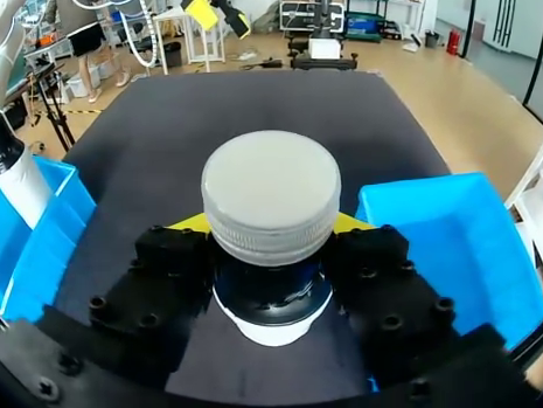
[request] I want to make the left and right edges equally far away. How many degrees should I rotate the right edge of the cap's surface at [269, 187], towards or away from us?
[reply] turn it 2° away from us
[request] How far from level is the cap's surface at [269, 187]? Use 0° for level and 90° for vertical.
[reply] 8°
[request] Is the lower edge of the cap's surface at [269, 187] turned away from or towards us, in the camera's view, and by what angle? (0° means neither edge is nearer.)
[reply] 32° towards
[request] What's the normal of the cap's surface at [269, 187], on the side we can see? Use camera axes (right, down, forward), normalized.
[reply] [-0.03, -0.47, -0.88]
